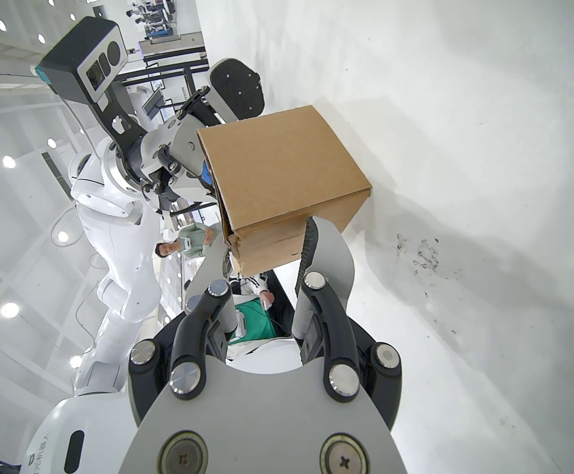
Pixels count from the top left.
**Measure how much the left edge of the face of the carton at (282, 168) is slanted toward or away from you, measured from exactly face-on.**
toward by 7°

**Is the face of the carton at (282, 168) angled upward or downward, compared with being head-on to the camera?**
up

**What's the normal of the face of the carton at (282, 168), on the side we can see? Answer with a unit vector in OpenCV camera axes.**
[0.10, -0.47, -0.87]

